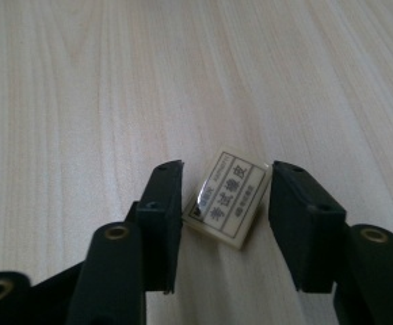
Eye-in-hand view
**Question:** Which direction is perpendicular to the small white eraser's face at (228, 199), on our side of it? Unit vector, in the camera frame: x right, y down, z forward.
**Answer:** (-0.03, -0.35, -0.94)

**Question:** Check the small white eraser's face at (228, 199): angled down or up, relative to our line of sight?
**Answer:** up

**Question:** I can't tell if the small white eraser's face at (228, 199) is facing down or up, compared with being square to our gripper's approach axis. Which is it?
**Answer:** up

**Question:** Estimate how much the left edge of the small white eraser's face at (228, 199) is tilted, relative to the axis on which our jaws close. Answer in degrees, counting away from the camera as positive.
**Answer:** 2

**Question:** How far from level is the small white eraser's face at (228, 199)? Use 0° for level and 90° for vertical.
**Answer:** 1 degree

